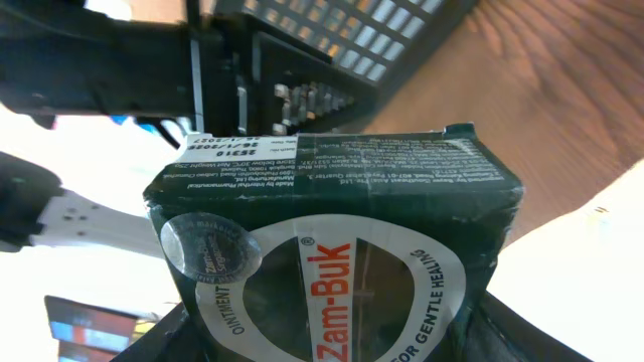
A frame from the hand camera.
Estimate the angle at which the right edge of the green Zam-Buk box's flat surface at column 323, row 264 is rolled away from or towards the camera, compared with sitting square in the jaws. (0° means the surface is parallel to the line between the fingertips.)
0°.
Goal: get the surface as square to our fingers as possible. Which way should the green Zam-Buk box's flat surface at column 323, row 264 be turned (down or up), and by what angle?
Turn it up by 4°.
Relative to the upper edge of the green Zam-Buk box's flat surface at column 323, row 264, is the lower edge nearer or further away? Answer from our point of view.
Further away.
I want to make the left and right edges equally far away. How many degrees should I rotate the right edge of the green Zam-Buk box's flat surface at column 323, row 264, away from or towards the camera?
Turn it towards the camera by 1°.
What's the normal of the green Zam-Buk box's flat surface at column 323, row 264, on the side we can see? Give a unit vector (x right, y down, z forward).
x=0.01, y=0.48, z=-0.88
